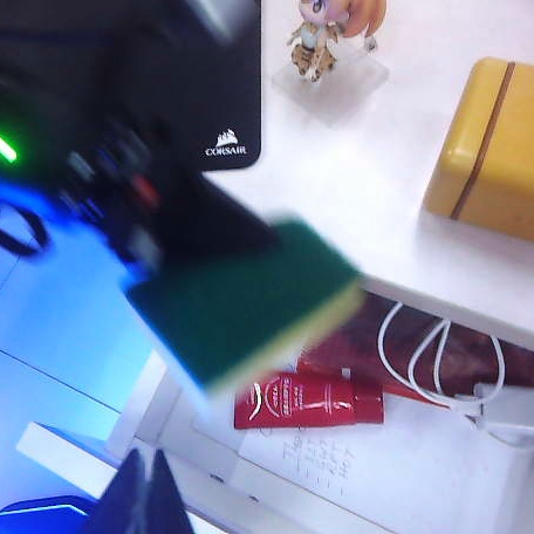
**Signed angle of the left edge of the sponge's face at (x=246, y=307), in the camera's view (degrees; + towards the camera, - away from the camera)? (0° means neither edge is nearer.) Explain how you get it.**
Normal (right, down, forward): (0.17, -0.54, -0.83)
Result: 9

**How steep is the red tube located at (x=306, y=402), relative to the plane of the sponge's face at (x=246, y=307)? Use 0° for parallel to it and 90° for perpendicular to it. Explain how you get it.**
Ends: right (x=383, y=398); left (x=233, y=406)
Axis, left to right (right, down, forward): (0.98, -0.13, -0.15)
Other normal: (0.17, -0.54, -0.83)
Result: 21°

